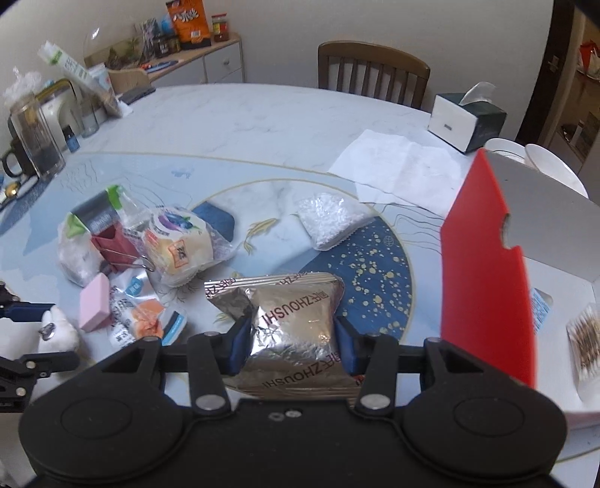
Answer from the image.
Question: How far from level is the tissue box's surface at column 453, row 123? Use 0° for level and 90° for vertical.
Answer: 90°

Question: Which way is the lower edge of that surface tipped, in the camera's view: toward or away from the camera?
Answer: away

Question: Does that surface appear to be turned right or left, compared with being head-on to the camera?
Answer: left

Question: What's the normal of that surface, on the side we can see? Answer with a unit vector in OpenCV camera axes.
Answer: (-0.85, 0.41, -0.34)

